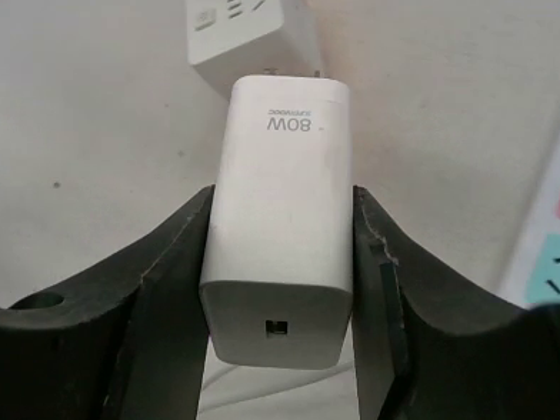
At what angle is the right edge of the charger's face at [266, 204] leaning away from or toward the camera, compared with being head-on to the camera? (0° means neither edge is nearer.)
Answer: 3° toward the camera
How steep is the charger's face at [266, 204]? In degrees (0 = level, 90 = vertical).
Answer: 21°
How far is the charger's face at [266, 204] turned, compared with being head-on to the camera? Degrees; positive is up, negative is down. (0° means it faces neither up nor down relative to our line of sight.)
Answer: 27
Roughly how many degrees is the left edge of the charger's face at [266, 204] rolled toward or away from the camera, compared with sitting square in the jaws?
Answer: 1° toward the camera
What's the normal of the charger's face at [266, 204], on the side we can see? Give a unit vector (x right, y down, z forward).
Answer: [-0.03, -0.45, -0.89]
